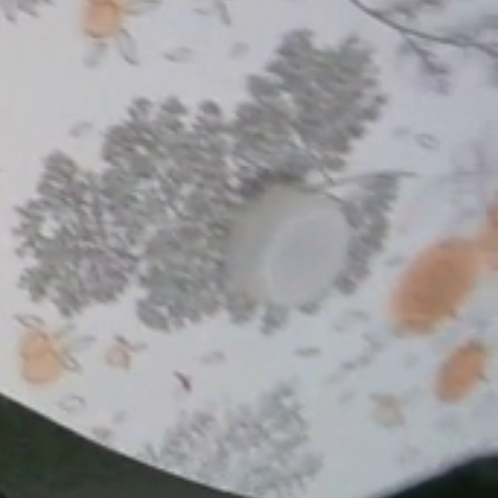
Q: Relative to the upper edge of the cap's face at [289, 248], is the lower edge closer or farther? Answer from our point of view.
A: Farther
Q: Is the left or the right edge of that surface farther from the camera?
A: Right
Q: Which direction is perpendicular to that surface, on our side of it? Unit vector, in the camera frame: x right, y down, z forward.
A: x=0.70, y=0.35, z=-0.62
